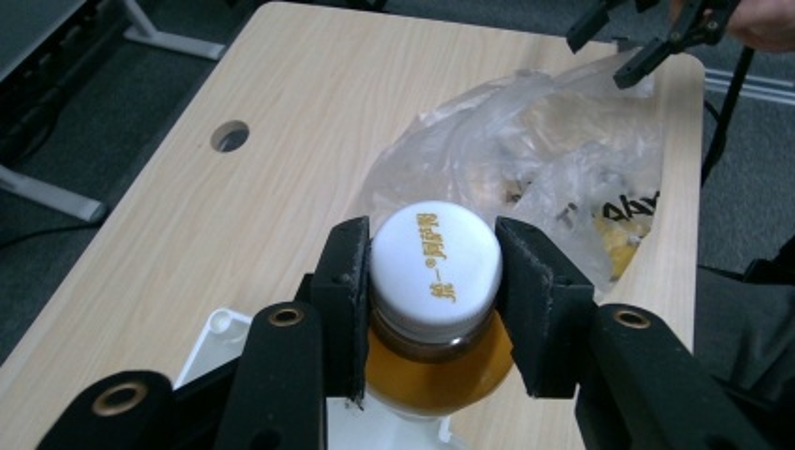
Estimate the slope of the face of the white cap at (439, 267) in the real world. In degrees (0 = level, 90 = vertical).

10 degrees

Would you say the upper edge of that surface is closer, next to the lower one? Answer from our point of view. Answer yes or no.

No

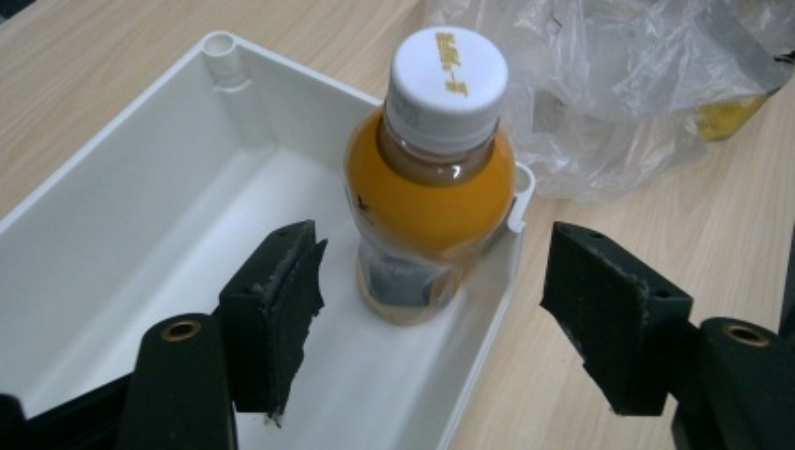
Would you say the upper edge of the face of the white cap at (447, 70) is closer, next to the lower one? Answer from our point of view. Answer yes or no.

No

